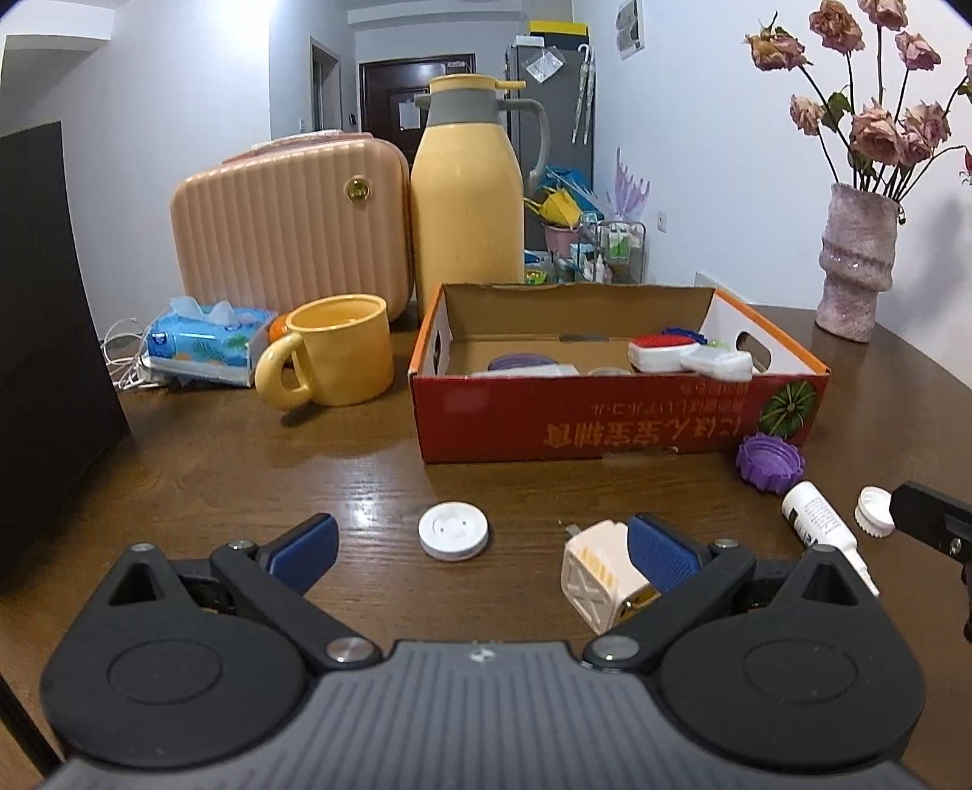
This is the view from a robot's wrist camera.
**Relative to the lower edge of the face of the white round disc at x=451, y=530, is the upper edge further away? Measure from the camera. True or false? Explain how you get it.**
Normal (right, down, forward): [-0.03, -0.86, -0.51]
Result: True.

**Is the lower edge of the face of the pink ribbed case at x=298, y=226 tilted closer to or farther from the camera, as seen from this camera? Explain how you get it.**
Normal (right, down, forward): [0.08, 0.48, -0.87]
Result: Farther from the camera.

